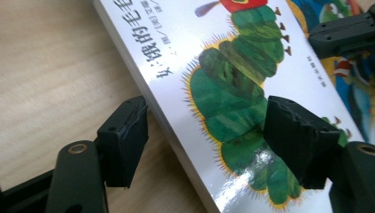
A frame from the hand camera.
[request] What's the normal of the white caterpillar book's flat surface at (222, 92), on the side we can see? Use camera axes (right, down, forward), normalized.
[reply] x=0.36, y=-0.20, z=-0.91
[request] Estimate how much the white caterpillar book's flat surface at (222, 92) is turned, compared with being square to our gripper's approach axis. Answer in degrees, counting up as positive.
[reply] 31
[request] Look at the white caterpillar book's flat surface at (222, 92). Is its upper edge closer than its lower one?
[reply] no
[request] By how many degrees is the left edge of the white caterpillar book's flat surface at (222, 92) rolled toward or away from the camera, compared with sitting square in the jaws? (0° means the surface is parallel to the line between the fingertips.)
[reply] 21° toward the camera
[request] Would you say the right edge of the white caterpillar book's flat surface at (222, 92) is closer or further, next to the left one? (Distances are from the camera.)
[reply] further
